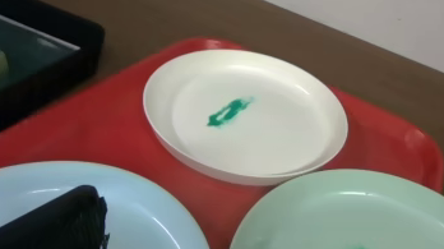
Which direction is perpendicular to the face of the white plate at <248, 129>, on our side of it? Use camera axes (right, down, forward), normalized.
(0.15, -0.73, -0.66)
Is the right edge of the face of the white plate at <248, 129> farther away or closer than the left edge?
farther away
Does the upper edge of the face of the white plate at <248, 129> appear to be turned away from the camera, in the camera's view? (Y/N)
Y
